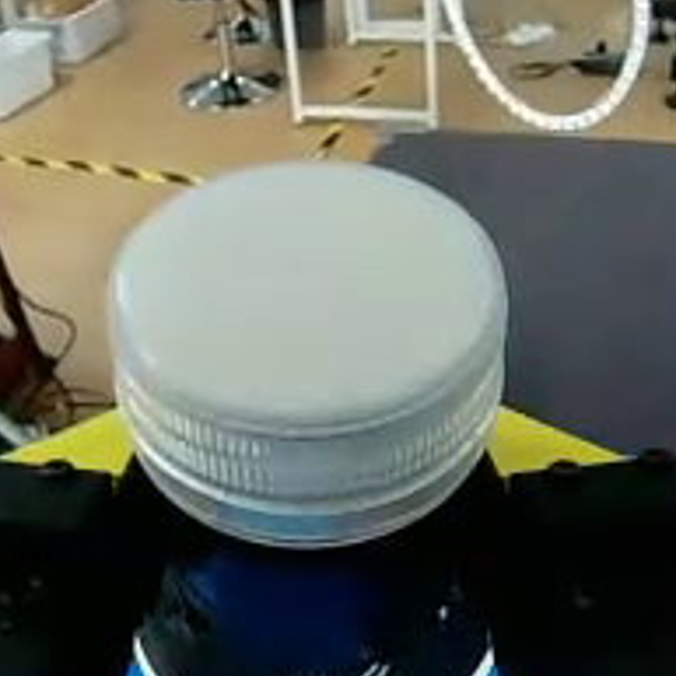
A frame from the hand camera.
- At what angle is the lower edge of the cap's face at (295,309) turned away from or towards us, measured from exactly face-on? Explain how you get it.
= Normal (right, down, forward): (-0.01, -0.53, -0.85)
Result: 34 degrees towards
